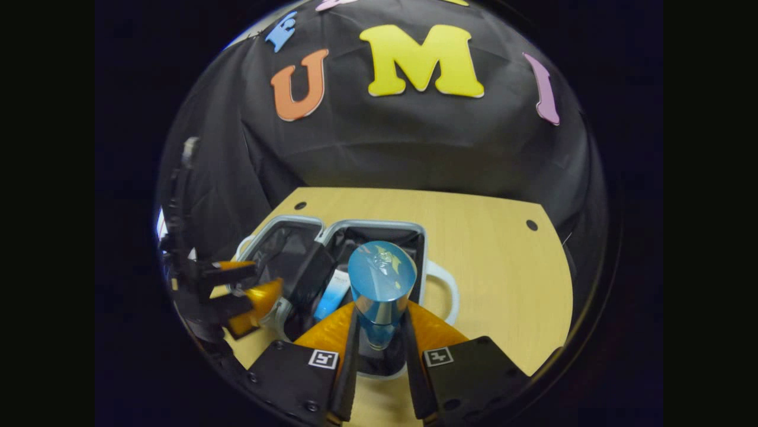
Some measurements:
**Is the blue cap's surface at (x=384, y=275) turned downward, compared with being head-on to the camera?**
No.

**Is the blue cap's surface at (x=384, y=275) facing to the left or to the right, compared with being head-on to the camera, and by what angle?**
3 degrees to the right.

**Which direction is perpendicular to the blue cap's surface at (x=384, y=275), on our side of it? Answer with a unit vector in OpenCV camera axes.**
x=0.03, y=-0.60, z=-0.80

